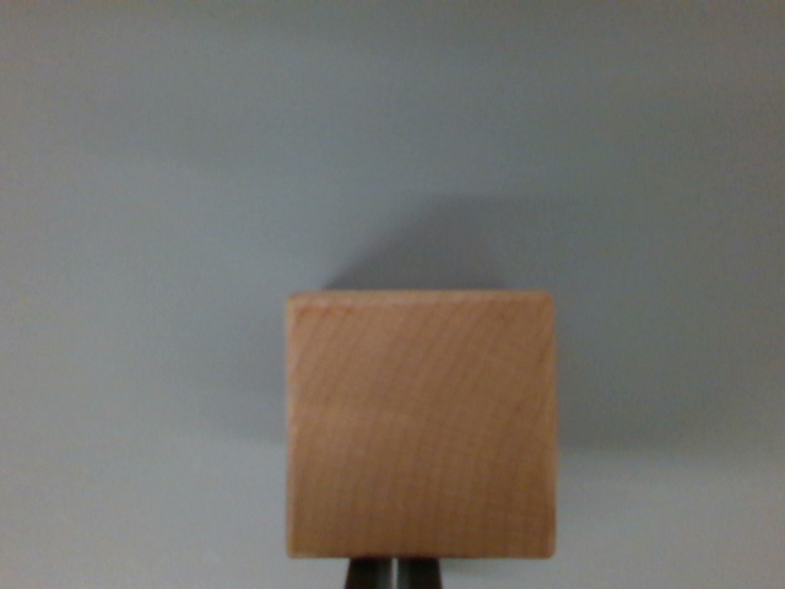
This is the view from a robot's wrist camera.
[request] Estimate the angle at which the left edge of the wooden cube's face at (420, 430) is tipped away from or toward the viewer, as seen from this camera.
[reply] 0°
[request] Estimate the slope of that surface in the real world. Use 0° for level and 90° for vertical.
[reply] 2°
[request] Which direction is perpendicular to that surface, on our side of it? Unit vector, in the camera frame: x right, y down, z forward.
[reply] [-0.04, 0.02, -1.00]
